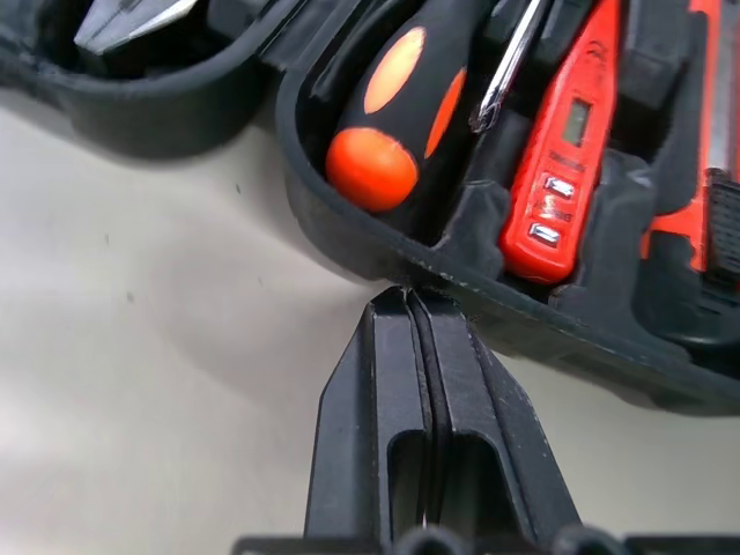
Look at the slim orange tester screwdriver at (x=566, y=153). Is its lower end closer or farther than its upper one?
Closer
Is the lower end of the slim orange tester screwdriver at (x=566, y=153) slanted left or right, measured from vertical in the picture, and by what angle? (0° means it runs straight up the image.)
Left by 16°
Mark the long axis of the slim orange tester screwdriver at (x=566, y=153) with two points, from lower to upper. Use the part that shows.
(x=530, y=280) and (x=609, y=0)
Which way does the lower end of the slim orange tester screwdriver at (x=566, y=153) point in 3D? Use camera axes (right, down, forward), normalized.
x=-0.37, y=0.85, z=-0.37
